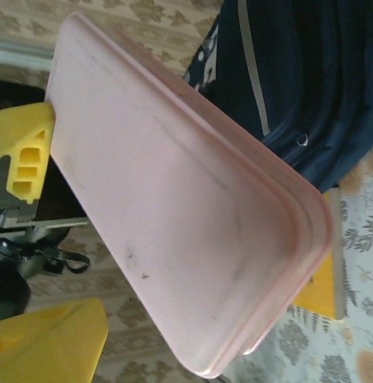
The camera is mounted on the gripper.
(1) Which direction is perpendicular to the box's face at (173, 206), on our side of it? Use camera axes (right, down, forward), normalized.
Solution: (-0.76, 0.05, -0.64)
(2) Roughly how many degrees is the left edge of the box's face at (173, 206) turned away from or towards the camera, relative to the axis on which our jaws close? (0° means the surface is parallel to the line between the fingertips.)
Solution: 37 degrees away from the camera
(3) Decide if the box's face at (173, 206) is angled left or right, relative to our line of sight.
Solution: Left
